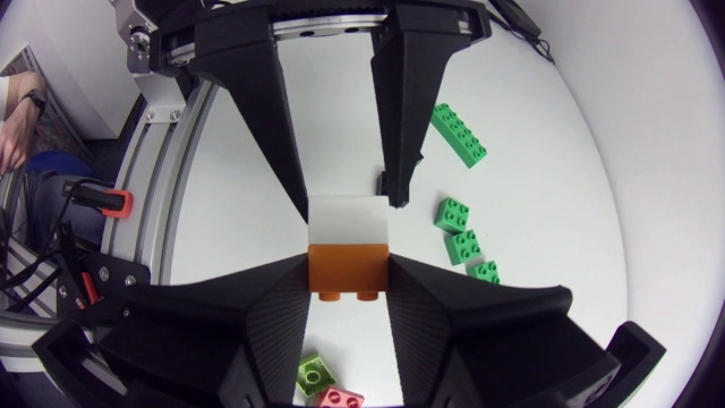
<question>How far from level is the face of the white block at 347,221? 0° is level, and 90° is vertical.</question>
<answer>16 degrees</answer>
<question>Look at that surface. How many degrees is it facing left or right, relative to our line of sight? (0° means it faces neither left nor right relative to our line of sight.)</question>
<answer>1 degree right</answer>
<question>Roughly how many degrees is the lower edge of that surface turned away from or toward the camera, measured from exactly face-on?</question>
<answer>2 degrees toward the camera</answer>
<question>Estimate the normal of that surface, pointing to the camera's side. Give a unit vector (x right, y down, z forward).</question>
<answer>x=0.08, y=-0.10, z=-0.99</answer>
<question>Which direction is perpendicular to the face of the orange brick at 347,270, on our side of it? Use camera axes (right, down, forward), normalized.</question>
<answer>x=0.08, y=-0.09, z=-0.99</answer>
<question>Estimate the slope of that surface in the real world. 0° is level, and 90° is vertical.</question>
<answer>17 degrees</answer>
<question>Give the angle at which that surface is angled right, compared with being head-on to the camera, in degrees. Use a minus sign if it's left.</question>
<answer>1</answer>
